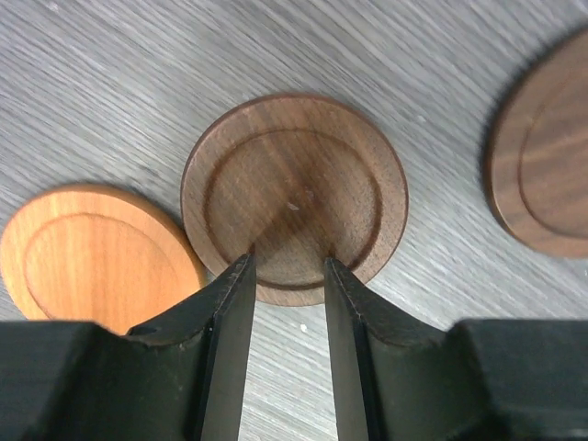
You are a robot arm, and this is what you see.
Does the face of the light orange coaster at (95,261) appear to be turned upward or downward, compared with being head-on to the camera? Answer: down
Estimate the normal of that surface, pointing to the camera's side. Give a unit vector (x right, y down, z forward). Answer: [-0.04, 0.42, -0.91]
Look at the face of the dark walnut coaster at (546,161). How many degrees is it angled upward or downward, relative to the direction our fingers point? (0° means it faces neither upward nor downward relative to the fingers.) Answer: 28° up
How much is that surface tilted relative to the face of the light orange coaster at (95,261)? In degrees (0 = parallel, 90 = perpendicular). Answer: 3°
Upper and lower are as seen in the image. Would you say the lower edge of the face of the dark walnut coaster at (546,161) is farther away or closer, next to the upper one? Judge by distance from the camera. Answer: farther away
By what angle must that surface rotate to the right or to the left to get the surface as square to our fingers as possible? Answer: 0°
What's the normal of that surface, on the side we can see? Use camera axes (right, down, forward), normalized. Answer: [0.00, 0.38, -0.92]
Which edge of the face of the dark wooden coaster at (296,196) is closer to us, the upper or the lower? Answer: upper
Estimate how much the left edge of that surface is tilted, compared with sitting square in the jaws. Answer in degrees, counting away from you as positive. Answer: 1
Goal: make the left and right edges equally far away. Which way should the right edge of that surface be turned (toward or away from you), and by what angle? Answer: turn it 1° away from me
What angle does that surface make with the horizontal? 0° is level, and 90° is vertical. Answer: 2°
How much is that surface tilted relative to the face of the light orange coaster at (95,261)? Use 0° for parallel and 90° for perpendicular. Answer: 2°
